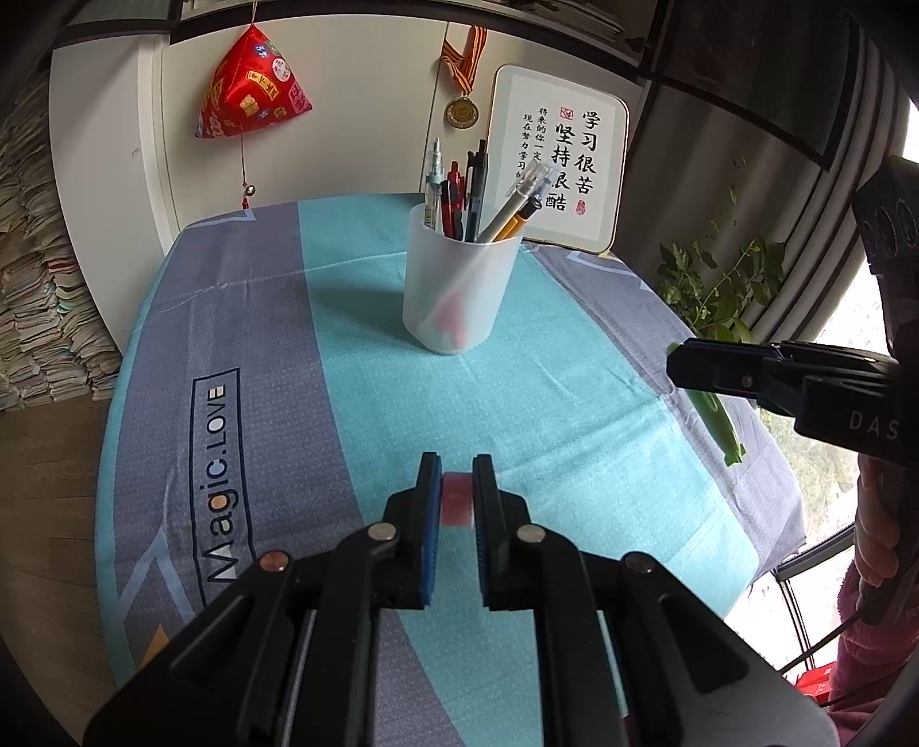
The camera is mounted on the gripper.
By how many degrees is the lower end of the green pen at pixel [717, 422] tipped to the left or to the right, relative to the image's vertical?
to the right by 31 deg
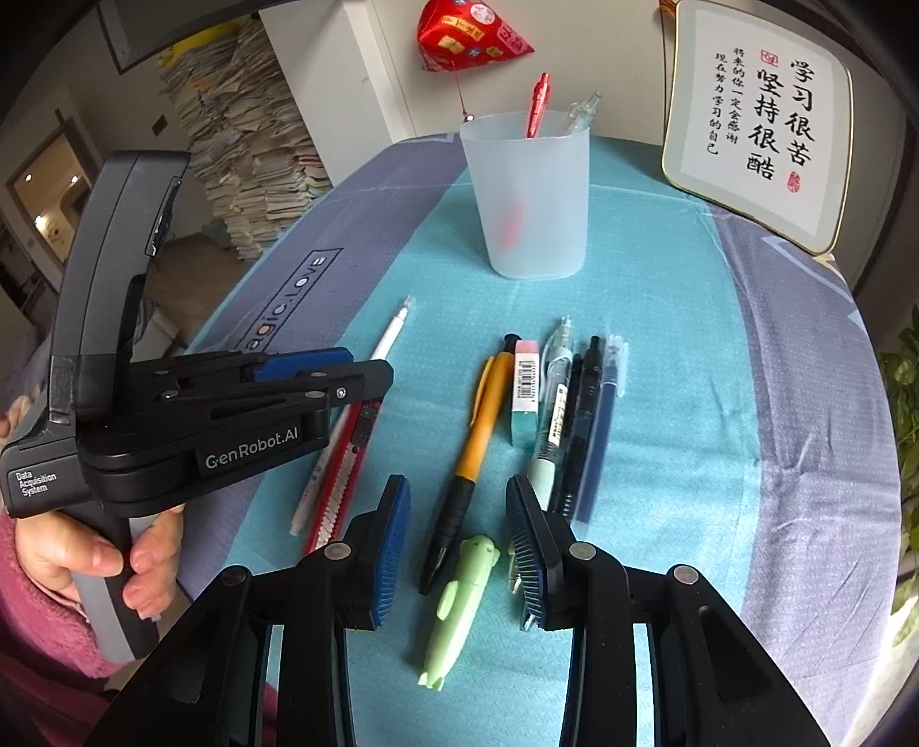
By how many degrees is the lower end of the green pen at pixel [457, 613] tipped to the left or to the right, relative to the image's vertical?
to the left by 21 deg
